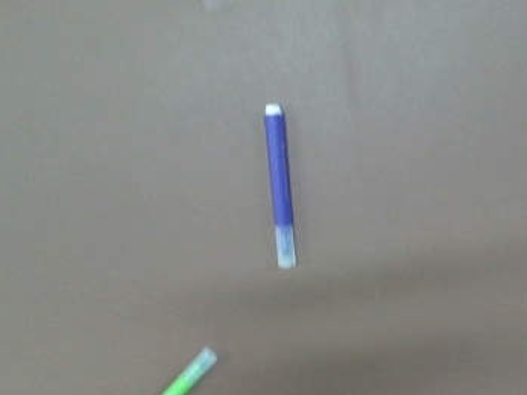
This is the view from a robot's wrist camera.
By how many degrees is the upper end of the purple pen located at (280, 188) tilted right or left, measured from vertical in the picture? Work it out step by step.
Ends: upper (273, 103); lower (287, 268)
Result: Left by 5 deg
